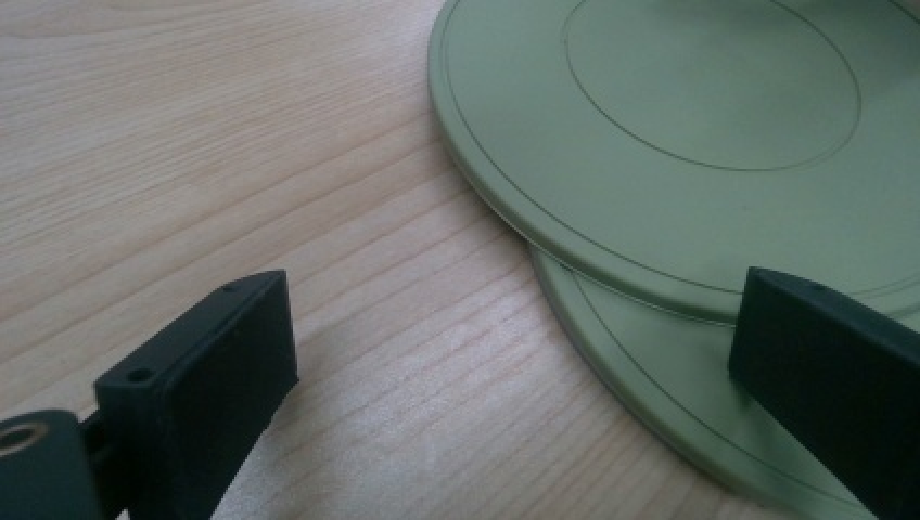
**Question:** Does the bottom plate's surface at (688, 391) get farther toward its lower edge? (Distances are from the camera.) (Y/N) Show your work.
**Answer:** Normal (right, down, forward): [-0.03, -0.40, -0.92]
Result: N

